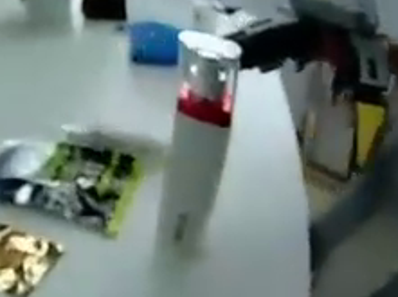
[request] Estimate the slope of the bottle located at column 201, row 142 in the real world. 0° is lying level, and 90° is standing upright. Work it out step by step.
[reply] Ends: upper column 213, row 34; lower column 176, row 248
Axis, lower to upper (right, down, forward): [0.22, -0.89, -0.39]
Up: [0.21, -0.86, -0.46]
Result: 86°
